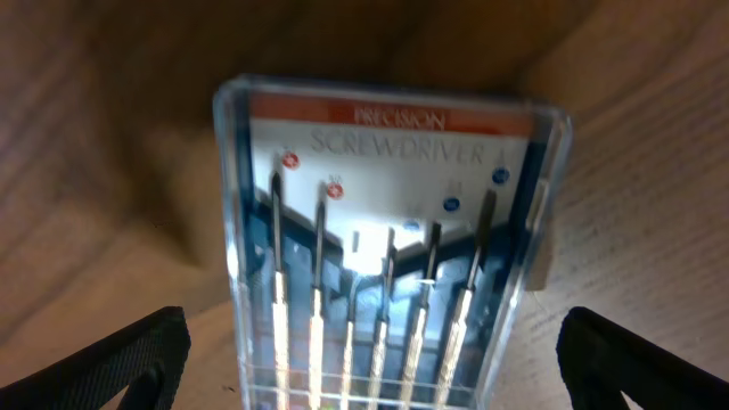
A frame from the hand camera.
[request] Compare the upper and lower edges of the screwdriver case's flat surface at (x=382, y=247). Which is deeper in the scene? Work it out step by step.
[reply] Normal (right, down, forward): x=-0.05, y=0.41, z=-0.91
Result: The lower edge
